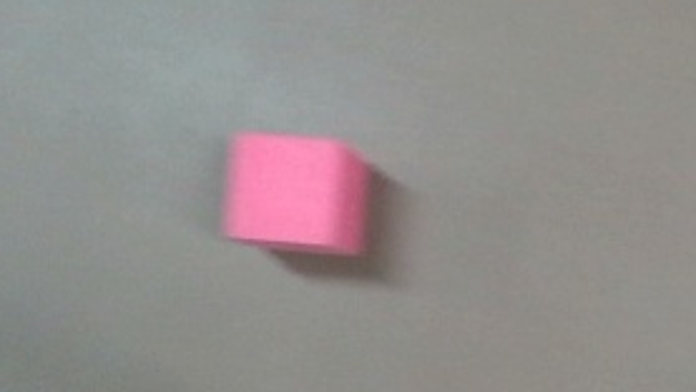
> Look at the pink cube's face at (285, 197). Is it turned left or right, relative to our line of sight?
Left.
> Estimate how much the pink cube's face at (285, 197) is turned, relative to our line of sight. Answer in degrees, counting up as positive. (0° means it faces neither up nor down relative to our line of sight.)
11
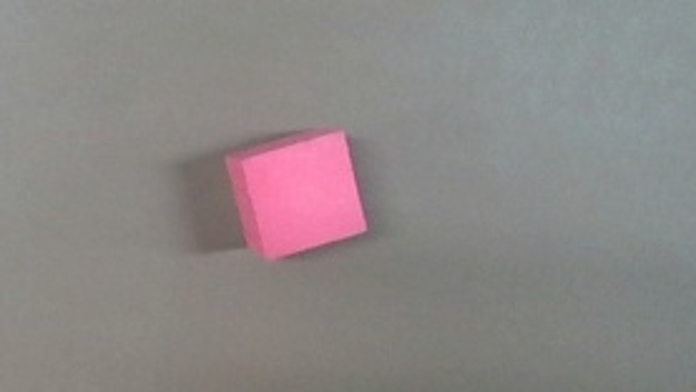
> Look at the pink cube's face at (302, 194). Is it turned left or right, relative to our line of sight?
Right.
